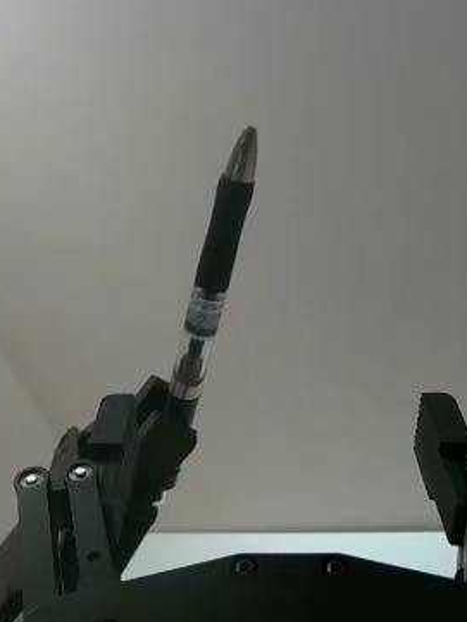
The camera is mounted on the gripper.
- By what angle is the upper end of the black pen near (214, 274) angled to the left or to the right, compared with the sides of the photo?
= 14° to the right
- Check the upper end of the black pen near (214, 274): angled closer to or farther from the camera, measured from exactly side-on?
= closer to the camera
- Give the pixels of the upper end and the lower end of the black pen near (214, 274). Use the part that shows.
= (250, 127) and (178, 420)
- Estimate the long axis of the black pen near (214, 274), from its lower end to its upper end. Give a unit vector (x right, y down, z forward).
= x=0.23, y=-0.87, z=-0.44
